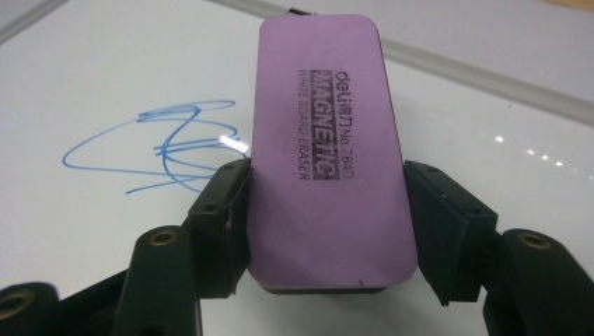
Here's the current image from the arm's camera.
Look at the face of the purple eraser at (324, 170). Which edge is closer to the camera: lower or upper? lower
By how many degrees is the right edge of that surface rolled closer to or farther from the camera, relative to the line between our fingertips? closer by 2°
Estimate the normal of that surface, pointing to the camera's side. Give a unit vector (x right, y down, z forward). (-0.03, -0.38, -0.93)
